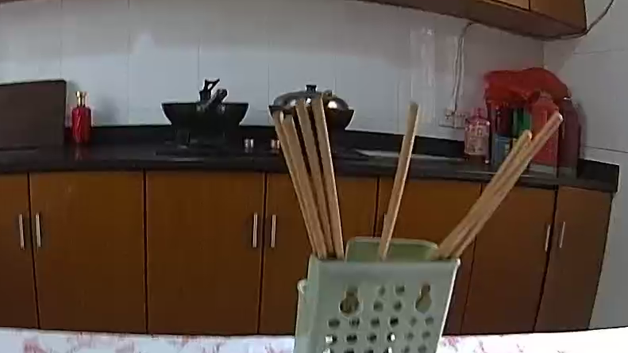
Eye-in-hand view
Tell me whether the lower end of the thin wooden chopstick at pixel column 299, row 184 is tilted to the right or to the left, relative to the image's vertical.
To the right.

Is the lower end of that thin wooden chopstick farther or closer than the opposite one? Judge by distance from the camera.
Farther.

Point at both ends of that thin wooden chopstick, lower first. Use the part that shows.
column 320, row 258 and column 277, row 110

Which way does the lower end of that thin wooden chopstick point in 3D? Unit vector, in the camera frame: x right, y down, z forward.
[0.22, 0.84, 0.50]

